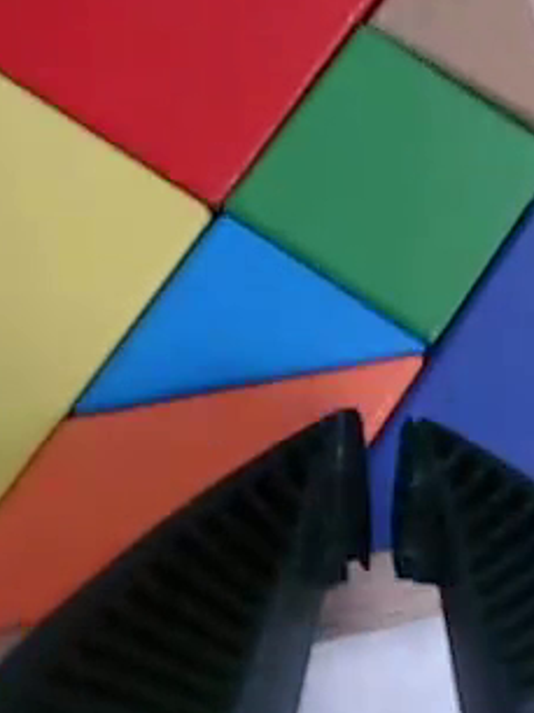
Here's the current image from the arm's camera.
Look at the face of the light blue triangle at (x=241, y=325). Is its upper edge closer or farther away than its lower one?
Farther away.

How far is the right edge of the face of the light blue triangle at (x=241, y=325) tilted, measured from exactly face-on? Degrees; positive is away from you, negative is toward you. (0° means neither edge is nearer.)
-7

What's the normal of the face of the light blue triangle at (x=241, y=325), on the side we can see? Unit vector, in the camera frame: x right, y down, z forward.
[-0.10, -0.20, -0.97]

